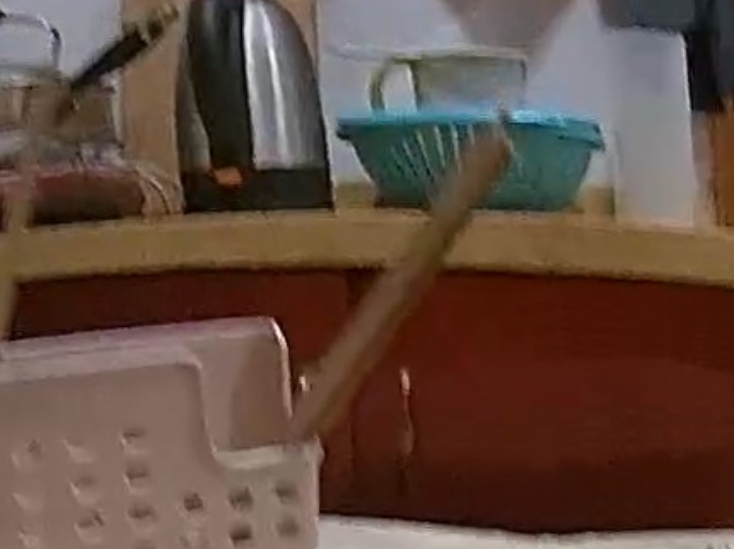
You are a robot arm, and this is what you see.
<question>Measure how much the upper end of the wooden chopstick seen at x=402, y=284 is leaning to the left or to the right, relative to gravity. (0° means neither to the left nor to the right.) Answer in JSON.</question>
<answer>{"direction": "right", "degrees": 35}</answer>
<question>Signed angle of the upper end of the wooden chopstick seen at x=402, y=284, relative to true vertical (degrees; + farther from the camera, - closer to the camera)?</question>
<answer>-8</answer>
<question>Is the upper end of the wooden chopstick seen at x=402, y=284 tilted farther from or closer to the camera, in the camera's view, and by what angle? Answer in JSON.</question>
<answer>{"direction": "closer", "degrees": 10}</answer>
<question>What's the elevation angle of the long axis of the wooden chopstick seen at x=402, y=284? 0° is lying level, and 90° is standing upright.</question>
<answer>55 deg</answer>
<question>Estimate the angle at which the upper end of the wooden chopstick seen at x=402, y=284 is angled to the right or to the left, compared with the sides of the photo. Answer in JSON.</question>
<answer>{"direction": "right", "degrees": 34}</answer>
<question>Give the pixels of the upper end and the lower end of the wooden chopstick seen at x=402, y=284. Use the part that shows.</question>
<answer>x=507, y=127 and x=293, y=442</answer>
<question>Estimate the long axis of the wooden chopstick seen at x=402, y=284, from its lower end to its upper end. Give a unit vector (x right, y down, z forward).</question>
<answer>x=0.55, y=-0.82, z=-0.18</answer>
